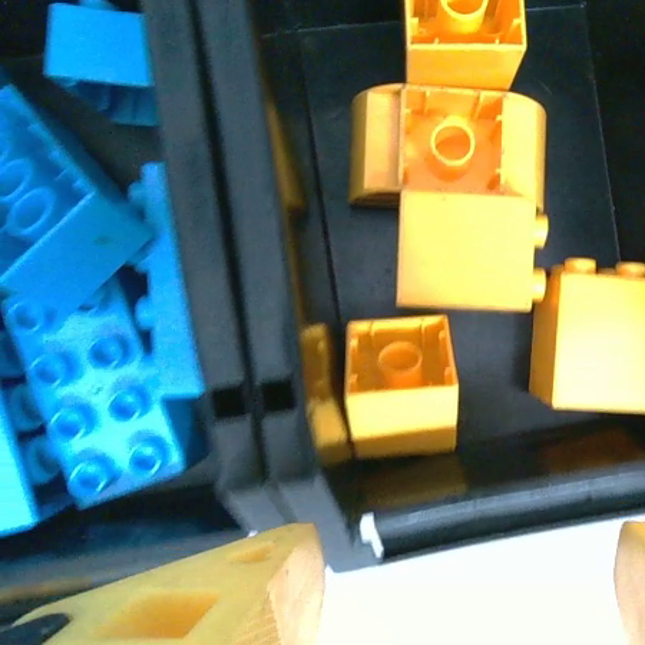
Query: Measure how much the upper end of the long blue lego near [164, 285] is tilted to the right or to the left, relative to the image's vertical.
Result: 7 degrees to the left
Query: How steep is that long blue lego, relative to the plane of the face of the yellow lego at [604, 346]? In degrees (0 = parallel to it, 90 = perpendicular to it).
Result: 1 degree
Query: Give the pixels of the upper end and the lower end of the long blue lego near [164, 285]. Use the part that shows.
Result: [150, 164] and [179, 400]
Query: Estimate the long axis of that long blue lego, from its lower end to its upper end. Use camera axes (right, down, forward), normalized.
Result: [-0.11, -0.99, 0.02]
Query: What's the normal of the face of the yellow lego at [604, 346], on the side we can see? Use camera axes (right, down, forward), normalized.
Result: [-0.17, -0.02, -0.99]
